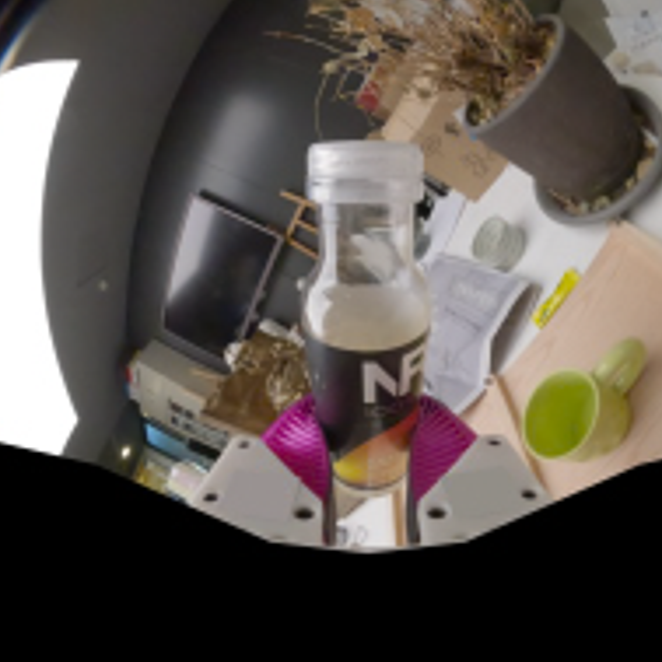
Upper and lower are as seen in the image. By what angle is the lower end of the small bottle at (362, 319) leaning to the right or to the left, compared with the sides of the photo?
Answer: left by 2°
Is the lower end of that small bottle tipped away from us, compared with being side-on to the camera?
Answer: yes
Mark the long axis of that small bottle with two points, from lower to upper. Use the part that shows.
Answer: (357, 495) and (367, 141)
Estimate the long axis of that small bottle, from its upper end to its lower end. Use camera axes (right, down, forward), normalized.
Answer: x=0.01, y=0.92, z=0.40
